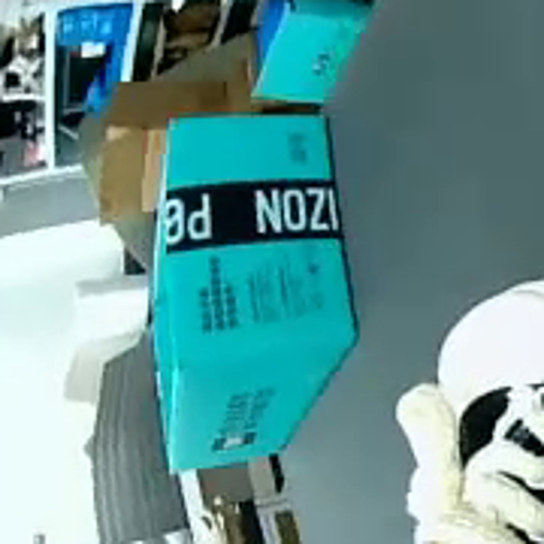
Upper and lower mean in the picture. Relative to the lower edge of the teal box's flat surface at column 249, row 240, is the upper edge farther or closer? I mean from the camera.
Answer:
farther
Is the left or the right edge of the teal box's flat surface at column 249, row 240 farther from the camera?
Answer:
the right edge
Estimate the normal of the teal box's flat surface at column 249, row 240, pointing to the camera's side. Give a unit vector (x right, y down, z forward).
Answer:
[0.18, -0.47, -0.87]
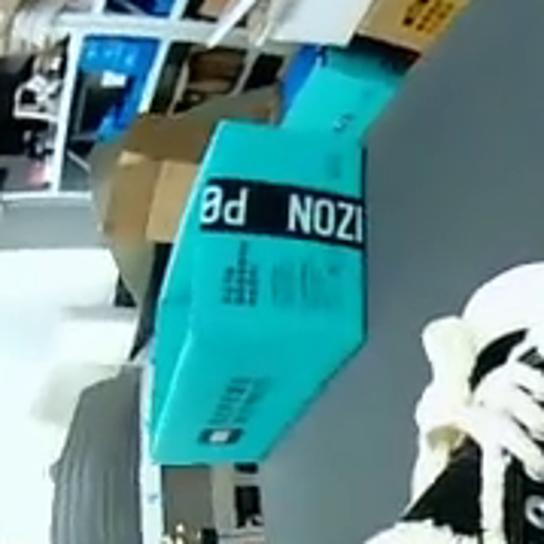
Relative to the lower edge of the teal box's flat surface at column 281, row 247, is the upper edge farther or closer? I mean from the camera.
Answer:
farther
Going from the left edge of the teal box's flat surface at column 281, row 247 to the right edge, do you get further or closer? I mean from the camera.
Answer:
further
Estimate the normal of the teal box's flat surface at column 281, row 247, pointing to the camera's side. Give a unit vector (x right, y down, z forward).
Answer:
[0.28, -0.50, -0.82]
